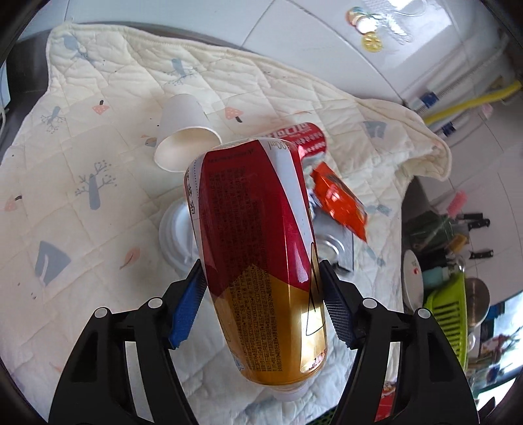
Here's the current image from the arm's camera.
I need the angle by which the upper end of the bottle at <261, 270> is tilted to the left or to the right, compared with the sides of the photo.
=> Left by 12°.
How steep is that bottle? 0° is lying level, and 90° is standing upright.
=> 15°.
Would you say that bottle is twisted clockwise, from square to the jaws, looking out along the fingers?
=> No.
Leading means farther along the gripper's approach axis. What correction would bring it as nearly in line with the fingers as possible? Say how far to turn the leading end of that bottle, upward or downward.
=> Turn it down by 73°.
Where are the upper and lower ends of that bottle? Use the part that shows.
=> <236, 140> and <291, 396>
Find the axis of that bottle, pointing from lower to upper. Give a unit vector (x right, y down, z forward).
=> (-0.20, -0.98, 0.03)
